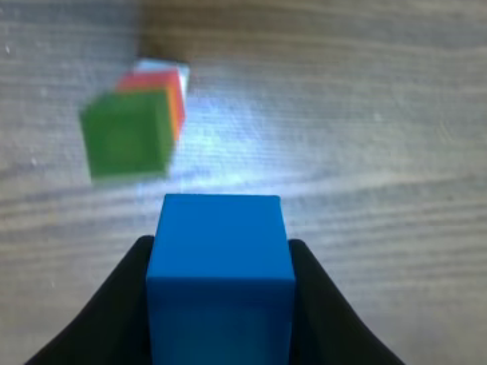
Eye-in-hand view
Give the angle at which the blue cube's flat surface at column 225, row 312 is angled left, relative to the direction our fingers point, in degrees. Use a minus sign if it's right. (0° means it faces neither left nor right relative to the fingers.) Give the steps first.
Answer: Normal (right, down, forward): (0.05, 0.41, -0.91)
Fingers: (-0.03, -0.58, 0.82)
Result: -1
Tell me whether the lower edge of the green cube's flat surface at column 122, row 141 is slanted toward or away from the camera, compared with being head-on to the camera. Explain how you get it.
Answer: Normal (right, down, forward): (0.09, 0.37, -0.93)
Result: away from the camera
